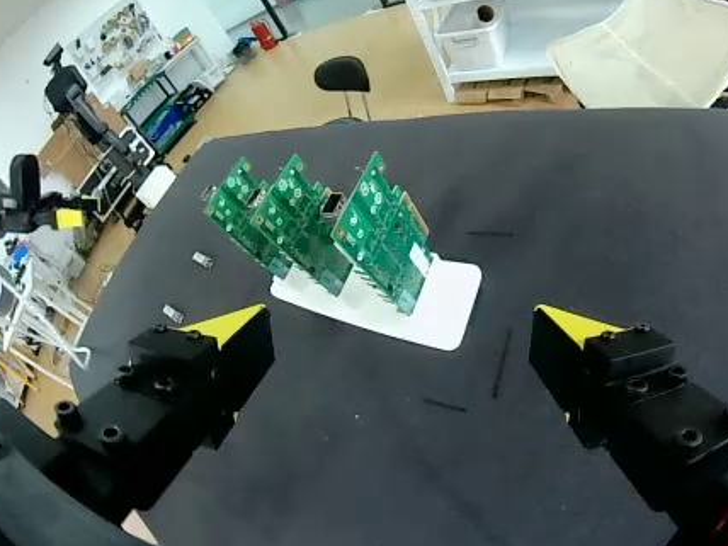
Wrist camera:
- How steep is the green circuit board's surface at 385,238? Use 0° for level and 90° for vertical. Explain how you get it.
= Normal (right, down, forward): (0.79, 0.17, -0.58)
Up: (-0.46, -0.47, -0.75)
Result: 90°
